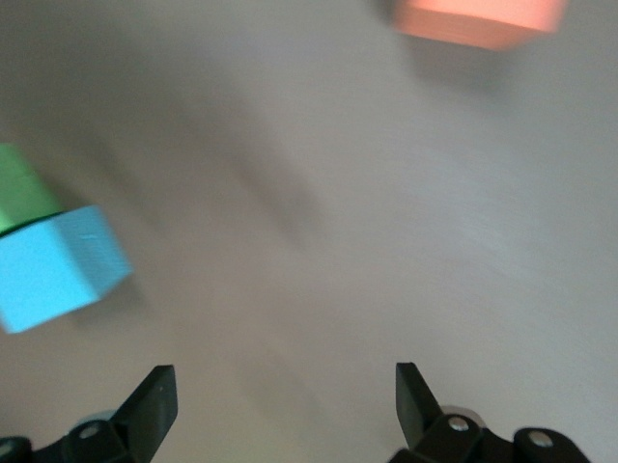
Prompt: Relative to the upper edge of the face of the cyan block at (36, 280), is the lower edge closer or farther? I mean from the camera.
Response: Farther.

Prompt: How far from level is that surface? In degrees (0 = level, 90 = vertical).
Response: 12°.

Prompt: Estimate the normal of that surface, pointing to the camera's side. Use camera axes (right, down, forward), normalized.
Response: x=0.14, y=0.20, z=-0.97

